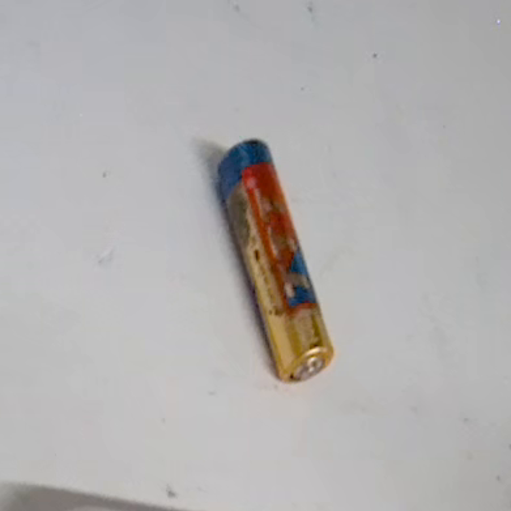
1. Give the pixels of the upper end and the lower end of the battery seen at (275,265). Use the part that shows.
(237,144) and (310,376)
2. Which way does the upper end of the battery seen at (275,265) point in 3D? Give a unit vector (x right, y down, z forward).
x=-0.34, y=-0.81, z=0.48
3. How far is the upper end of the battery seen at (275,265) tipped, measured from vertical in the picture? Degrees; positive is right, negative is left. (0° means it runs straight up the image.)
-18
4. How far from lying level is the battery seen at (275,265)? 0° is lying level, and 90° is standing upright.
0 deg.
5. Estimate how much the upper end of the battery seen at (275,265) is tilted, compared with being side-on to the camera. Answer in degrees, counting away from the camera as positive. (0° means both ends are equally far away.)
28
